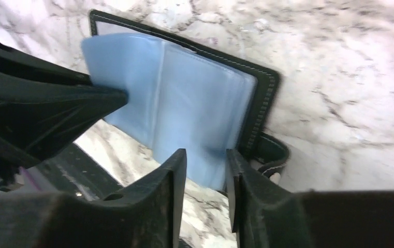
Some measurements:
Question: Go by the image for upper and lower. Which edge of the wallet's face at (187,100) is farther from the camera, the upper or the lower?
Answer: the lower edge

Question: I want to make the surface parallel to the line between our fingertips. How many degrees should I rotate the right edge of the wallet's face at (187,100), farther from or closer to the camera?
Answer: turn it farther from the camera by 31 degrees

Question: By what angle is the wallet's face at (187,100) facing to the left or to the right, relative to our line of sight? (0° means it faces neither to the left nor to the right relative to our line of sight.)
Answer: to the left by 38 degrees

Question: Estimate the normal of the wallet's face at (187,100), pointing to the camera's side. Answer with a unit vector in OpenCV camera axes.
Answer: (-0.57, 0.29, -0.77)

